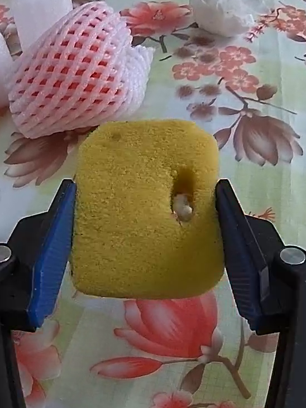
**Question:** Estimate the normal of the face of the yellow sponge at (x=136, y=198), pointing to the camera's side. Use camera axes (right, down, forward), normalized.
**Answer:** [-0.07, -0.36, -0.93]

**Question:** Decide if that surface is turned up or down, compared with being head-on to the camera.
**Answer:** Up

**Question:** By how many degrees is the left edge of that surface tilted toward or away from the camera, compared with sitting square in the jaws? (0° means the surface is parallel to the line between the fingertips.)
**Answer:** 5° away from the camera

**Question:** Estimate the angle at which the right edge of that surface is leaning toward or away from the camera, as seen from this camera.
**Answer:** 7° toward the camera

